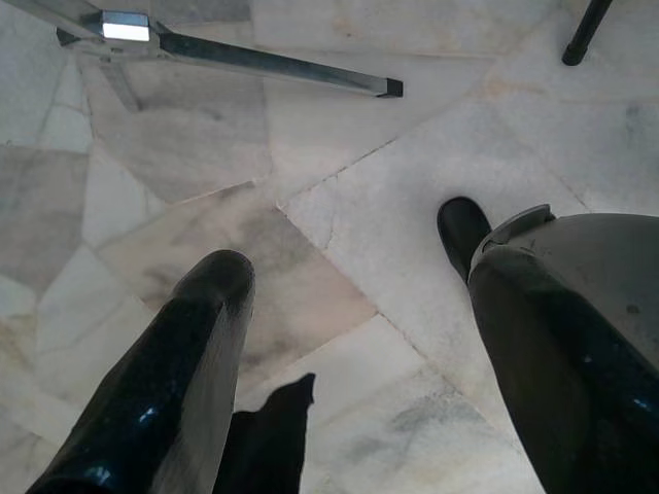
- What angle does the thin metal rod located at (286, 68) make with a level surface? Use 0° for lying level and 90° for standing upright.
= 56°
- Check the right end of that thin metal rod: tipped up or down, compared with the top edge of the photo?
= down
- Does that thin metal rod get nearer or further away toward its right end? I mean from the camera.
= further away
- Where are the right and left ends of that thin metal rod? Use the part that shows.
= (403, 91) and (159, 44)
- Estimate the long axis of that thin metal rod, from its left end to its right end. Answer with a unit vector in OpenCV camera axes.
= [0.69, -0.15, 0.70]
